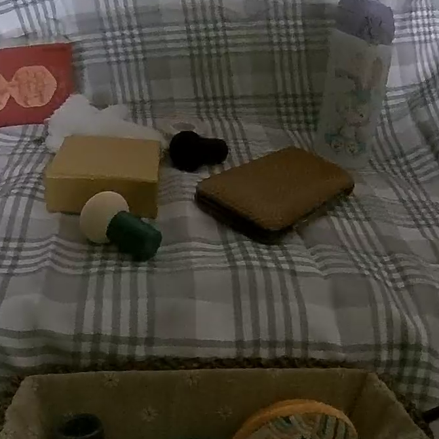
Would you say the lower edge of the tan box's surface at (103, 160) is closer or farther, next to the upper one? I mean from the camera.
closer
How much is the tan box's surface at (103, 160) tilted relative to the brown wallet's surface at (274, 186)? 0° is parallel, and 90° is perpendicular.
2 degrees
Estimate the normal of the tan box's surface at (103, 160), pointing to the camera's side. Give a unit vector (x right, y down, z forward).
(0.16, -0.84, -0.52)
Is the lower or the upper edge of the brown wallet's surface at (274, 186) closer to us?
lower
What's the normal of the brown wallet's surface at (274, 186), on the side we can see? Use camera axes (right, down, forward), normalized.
(0.15, -0.82, -0.56)
